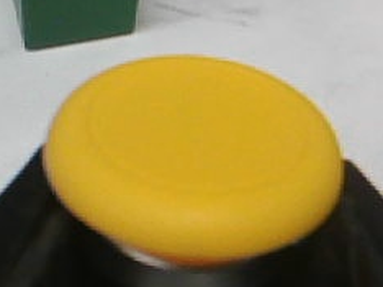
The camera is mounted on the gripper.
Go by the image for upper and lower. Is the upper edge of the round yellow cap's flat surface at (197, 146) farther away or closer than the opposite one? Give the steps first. Normal (right, down, forward): [0.09, -0.77, -0.64]
Result: Farther away
